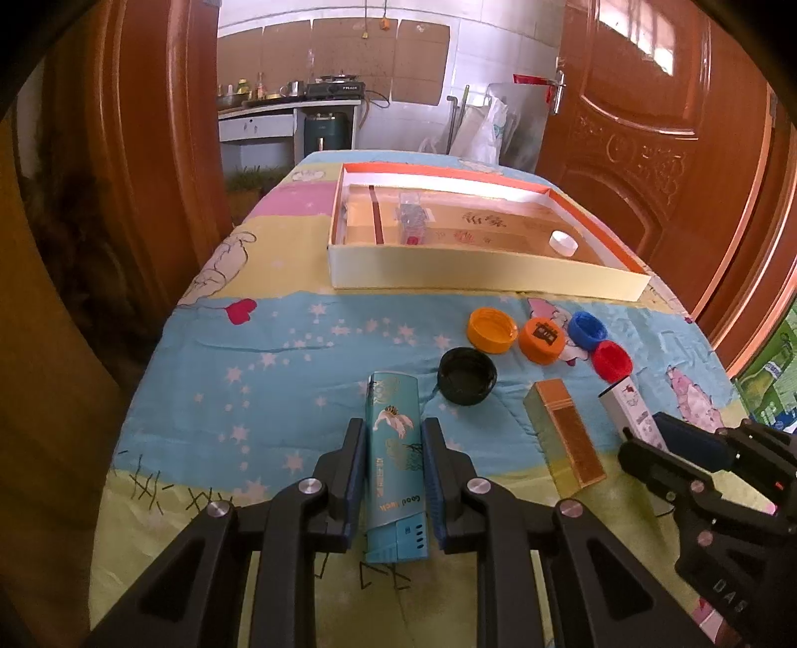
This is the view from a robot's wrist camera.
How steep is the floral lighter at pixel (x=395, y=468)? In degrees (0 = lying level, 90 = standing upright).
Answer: 8°
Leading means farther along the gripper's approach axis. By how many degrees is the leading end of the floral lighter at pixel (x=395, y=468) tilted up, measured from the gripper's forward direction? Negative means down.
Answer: 41
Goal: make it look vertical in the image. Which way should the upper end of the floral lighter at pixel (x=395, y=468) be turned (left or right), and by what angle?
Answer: Turn it right by 3°
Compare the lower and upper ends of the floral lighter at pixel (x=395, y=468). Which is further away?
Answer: The upper end
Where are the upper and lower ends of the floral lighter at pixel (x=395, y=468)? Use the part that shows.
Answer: (x=390, y=371) and (x=401, y=562)
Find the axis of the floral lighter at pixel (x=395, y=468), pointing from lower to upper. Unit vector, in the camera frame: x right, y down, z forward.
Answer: [-0.06, -0.78, 0.62]
